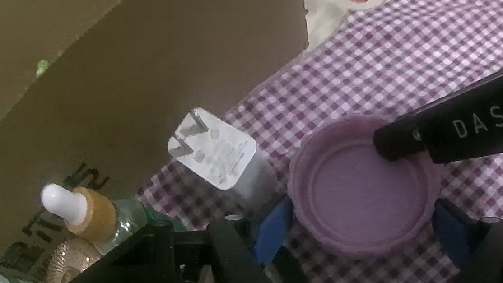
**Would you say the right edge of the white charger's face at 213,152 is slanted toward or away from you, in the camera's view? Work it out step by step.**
Normal (right, down, forward): [-0.25, -0.39, -0.89]
Result: toward

